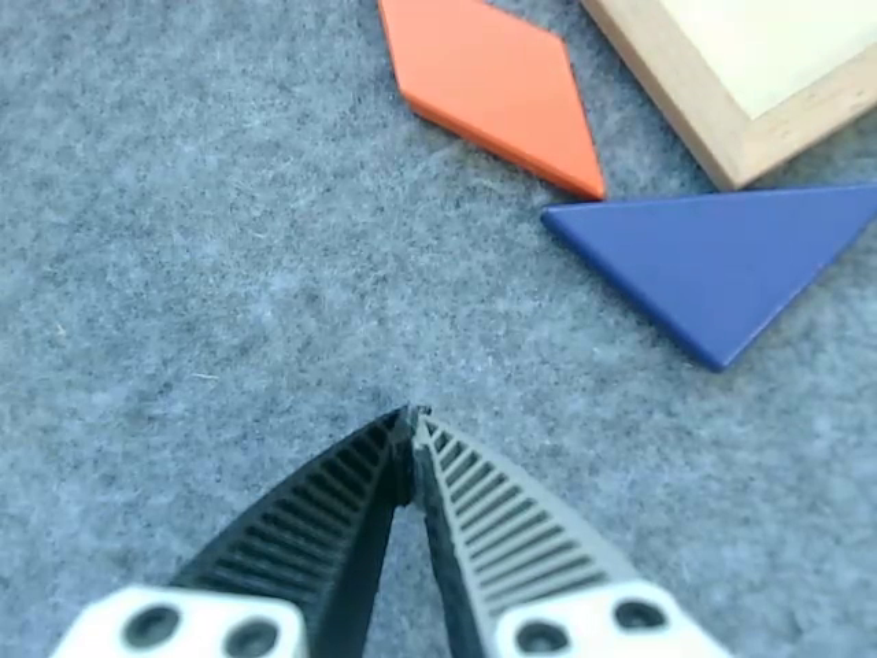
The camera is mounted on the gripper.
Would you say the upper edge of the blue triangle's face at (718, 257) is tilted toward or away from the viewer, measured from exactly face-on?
away
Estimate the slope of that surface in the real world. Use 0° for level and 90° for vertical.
1 degree
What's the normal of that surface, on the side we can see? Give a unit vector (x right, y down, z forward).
(-0.18, -0.07, -0.98)
